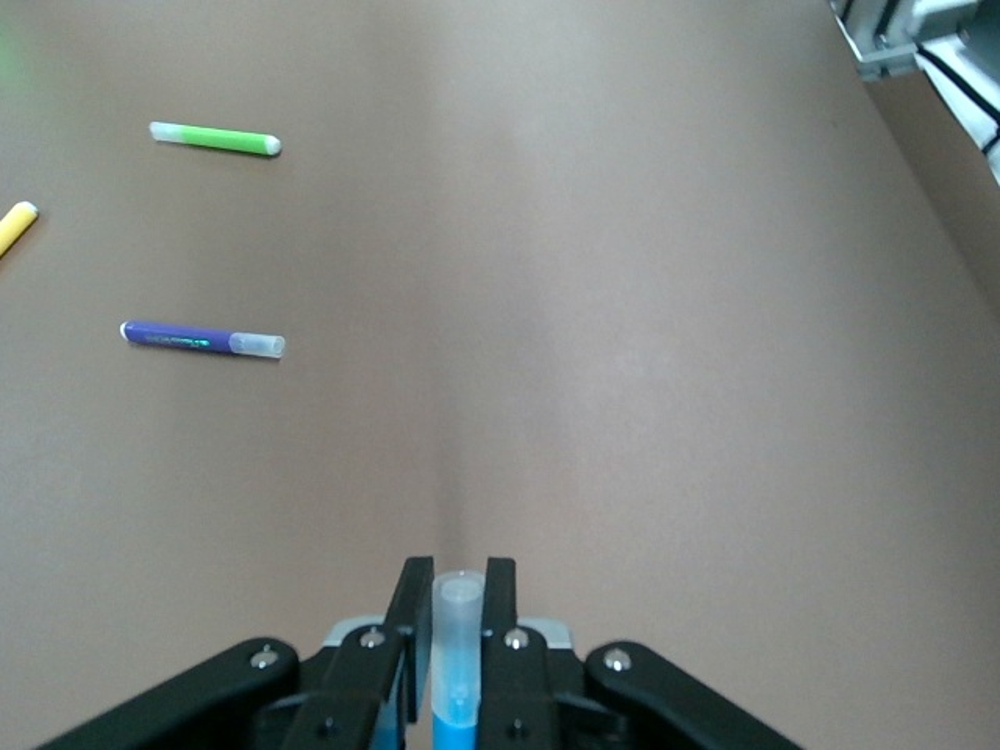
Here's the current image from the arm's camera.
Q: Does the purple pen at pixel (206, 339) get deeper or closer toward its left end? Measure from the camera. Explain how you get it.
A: Ends: left (120, 330); right (283, 348)
Axis, right to left (right, down, forward): (-0.97, -0.10, 0.24)
Result: Deeper
